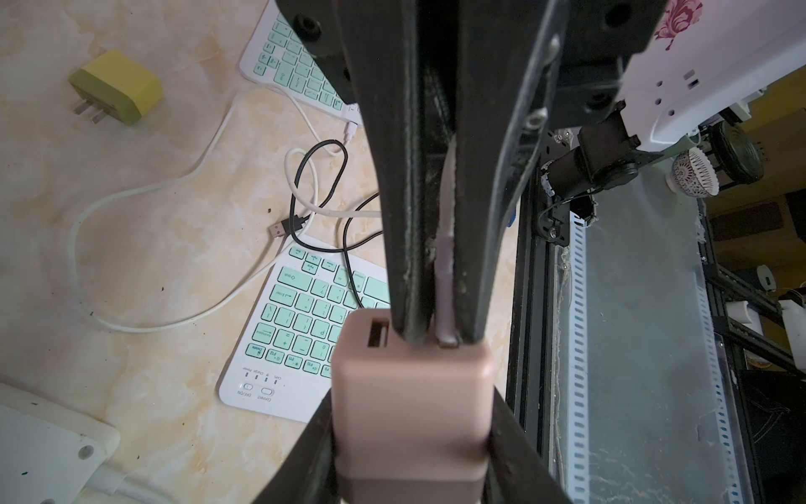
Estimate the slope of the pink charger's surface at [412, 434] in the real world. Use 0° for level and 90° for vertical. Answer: 40 deg.
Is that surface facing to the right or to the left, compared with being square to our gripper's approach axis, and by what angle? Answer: 0 deg.
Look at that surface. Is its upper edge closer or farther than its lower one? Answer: Closer.
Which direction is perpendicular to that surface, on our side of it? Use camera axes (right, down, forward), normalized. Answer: (-0.02, 0.29, -0.96)
